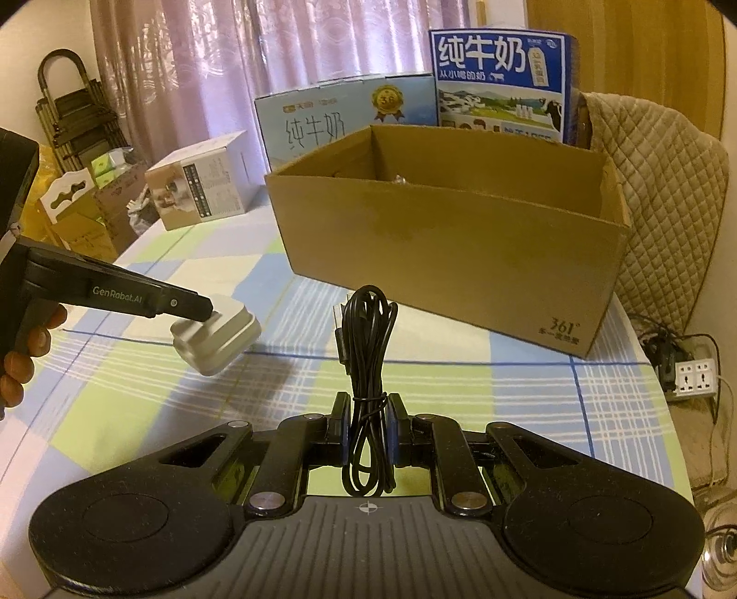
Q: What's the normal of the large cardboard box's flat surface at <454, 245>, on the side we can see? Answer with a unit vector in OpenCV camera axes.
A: (-0.51, 0.61, -0.60)
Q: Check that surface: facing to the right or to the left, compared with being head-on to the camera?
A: to the left
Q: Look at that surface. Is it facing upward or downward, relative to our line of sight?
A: downward
